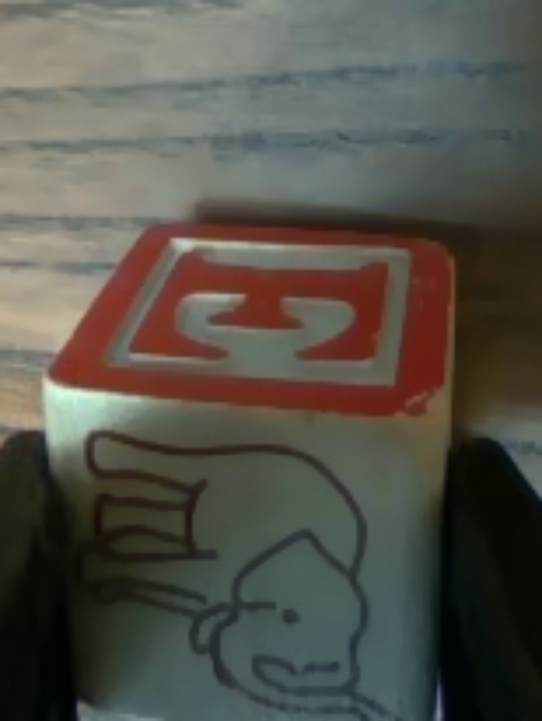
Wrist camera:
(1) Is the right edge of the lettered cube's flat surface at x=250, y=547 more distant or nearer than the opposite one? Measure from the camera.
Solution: Nearer.
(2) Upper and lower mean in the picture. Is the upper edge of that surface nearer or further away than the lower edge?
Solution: Nearer.
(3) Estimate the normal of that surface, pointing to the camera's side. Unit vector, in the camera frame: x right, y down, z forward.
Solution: x=-0.14, y=0.42, z=-0.90
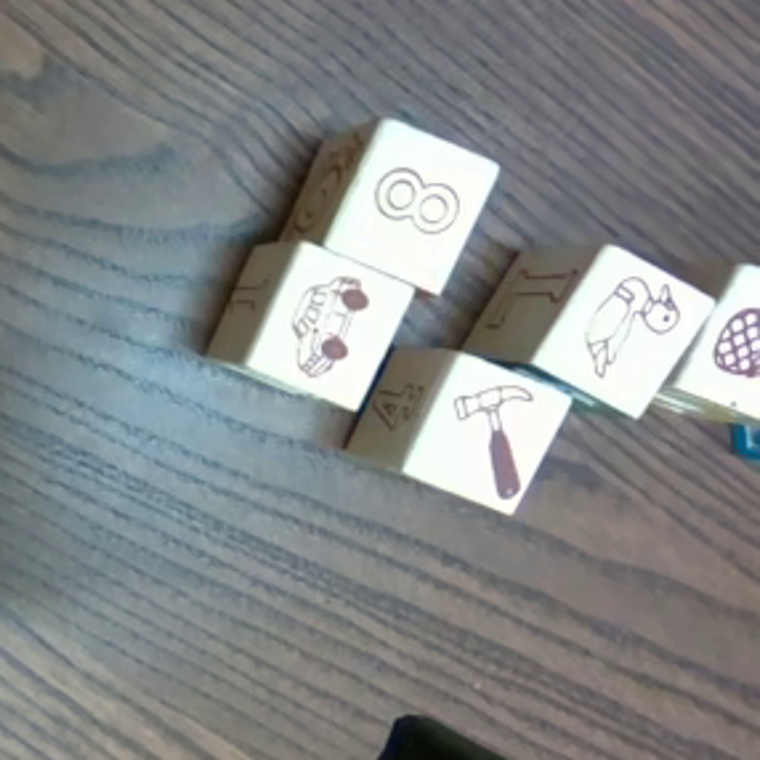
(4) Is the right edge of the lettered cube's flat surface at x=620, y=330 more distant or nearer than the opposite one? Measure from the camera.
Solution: More distant.
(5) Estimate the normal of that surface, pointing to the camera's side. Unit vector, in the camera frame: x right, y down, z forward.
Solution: x=0.46, y=0.08, z=-0.89
